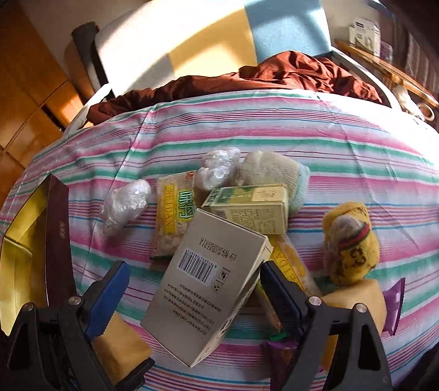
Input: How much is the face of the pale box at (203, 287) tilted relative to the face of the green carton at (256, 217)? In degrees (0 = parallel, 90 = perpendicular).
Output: 54 degrees.
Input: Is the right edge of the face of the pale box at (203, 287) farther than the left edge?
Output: No.
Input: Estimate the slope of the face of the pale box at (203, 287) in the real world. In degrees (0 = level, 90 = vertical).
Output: 15 degrees.
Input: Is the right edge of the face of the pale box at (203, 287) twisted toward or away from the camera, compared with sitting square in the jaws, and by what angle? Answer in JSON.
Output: {"direction": "toward", "degrees": 29}
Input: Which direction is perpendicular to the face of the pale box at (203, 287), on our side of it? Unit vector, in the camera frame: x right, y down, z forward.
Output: (-0.37, -0.39, -0.84)
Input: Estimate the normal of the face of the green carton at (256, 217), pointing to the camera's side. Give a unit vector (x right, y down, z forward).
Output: (-0.33, 0.52, -0.79)
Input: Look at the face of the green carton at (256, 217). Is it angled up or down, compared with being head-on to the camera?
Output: Down.
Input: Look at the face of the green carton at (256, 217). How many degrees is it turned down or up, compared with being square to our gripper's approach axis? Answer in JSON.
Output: {"direction": "down", "degrees": 25}
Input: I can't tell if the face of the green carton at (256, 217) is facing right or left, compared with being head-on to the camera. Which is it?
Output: Left.
